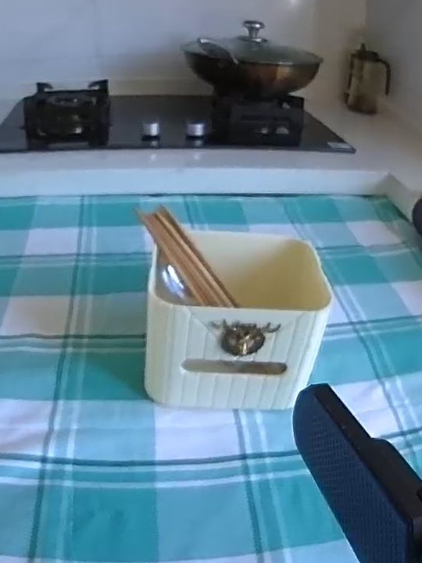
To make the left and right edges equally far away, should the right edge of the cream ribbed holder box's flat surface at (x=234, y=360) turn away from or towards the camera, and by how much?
Turn it towards the camera by 5°
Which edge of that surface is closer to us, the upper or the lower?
The upper edge
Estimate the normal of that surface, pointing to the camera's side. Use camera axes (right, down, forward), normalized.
(0.03, 0.58, -0.81)
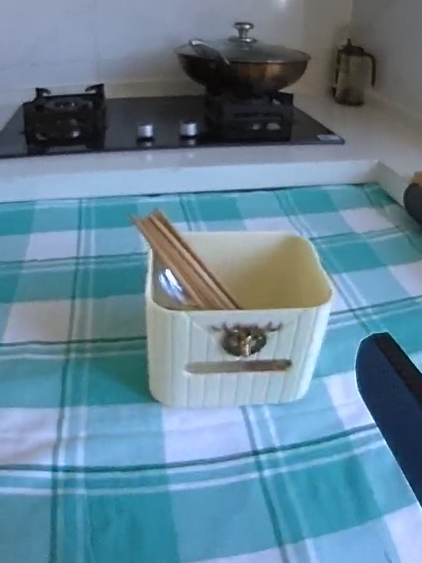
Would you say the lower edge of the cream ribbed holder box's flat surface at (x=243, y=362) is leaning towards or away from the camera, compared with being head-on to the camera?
Away from the camera
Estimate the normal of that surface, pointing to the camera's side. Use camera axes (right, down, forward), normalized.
(0.07, 0.60, -0.80)
